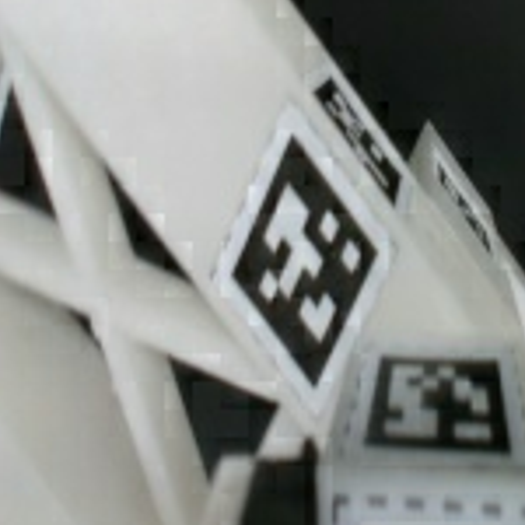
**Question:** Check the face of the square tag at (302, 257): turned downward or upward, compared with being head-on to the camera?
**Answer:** Down

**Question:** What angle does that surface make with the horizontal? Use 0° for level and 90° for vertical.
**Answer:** 2 deg

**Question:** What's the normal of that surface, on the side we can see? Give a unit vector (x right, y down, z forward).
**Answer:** x=-0.28, y=0.26, z=-0.92

